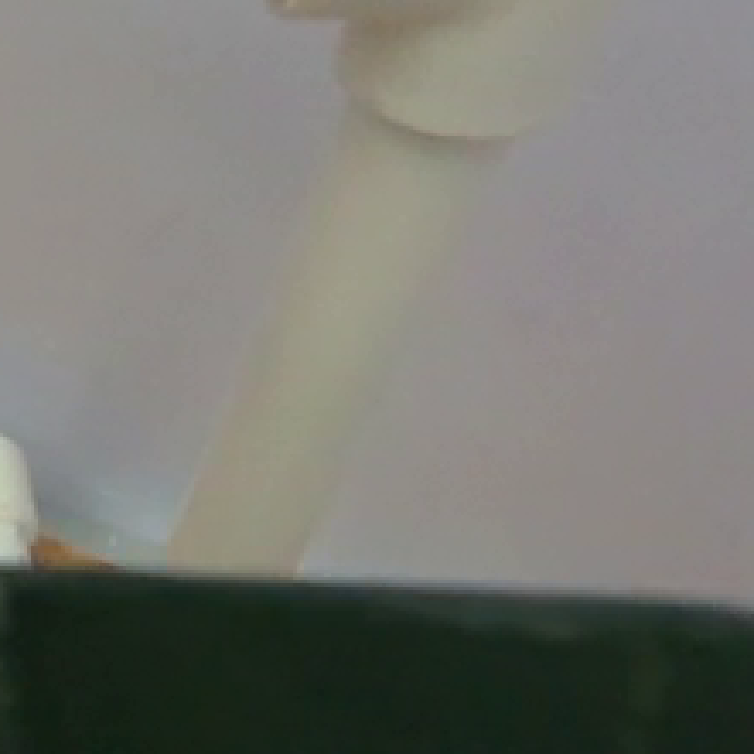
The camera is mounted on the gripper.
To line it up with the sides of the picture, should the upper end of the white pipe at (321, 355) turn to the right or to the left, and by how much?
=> Turn it 23 degrees left
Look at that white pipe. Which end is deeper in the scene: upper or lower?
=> Lower
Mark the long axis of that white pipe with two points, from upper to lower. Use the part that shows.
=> (422, 118) and (223, 585)
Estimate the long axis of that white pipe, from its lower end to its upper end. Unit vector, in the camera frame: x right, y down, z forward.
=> (0.31, -0.74, -0.60)
